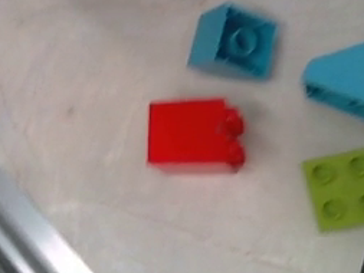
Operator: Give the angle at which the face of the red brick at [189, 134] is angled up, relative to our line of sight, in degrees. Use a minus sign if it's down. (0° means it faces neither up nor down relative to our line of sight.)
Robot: 12
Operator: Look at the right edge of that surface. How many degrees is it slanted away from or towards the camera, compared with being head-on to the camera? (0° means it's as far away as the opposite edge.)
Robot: 14° towards
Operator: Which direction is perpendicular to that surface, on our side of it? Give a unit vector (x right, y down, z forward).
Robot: (-0.26, -0.21, -0.94)
